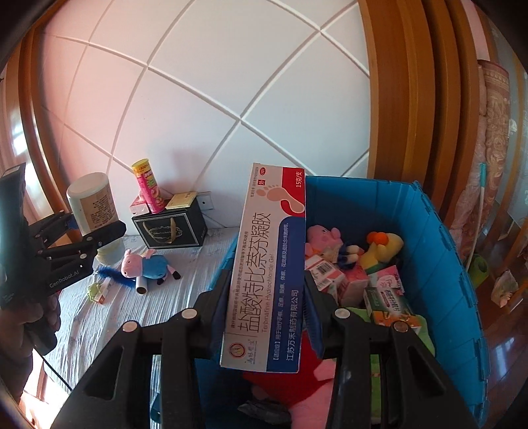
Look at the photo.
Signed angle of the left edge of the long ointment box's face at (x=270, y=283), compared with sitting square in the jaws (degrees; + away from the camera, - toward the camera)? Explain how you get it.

Normal (right, down, forward): [-0.01, -0.53, -0.85]
Line between the fingertips: [1.00, 0.00, 0.01]
Result: 1

